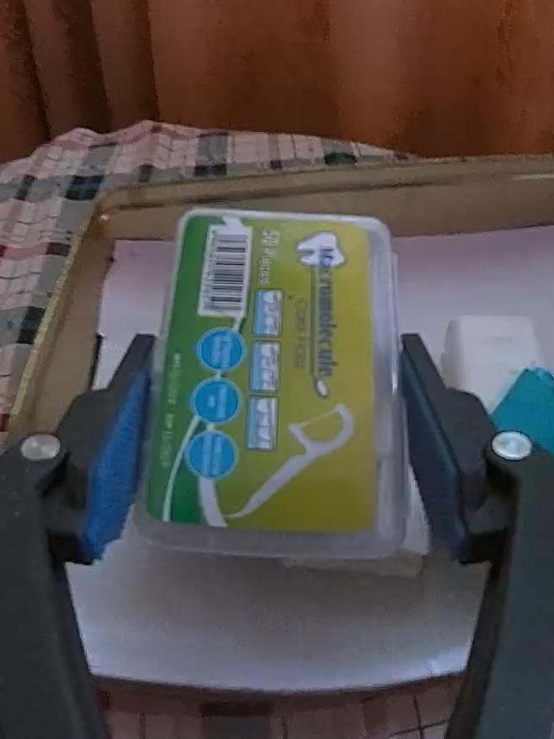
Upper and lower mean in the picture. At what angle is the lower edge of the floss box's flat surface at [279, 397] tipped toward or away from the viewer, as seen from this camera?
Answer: toward by 16 degrees
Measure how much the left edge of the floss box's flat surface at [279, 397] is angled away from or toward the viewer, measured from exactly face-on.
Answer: toward by 1 degree
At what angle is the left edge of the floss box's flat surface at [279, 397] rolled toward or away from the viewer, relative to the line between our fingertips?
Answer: 0 degrees
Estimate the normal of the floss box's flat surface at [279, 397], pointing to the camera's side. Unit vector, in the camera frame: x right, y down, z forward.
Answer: x=0.01, y=-0.32, z=-0.95
